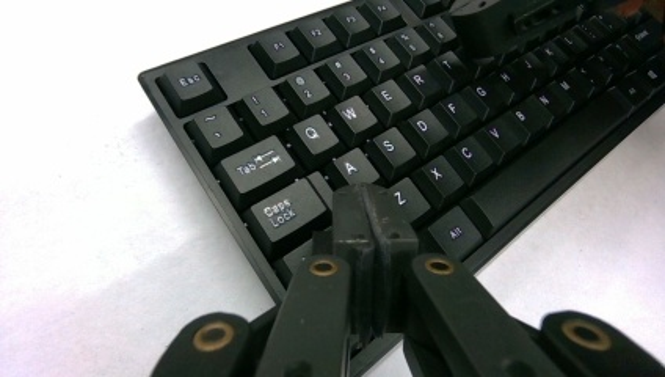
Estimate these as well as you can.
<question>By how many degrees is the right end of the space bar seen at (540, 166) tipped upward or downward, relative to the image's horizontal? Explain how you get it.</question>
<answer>Ends: right (624, 96); left (471, 223)
Result: up by 40°</answer>
